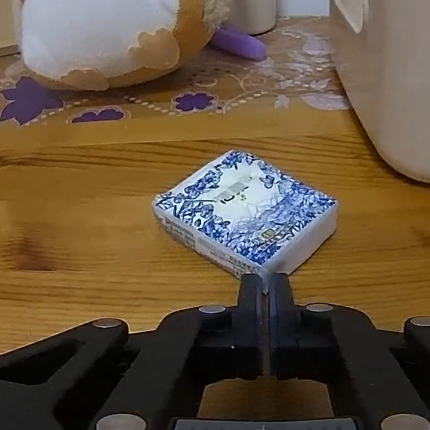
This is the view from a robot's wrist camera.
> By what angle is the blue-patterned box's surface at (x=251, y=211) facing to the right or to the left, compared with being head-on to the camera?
left by 8 degrees
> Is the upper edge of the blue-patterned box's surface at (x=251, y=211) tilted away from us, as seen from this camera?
yes
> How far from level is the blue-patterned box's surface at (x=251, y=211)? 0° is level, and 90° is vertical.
8 degrees
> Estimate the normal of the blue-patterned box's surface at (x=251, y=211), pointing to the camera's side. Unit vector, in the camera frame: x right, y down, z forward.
[-0.15, -0.67, -0.72]
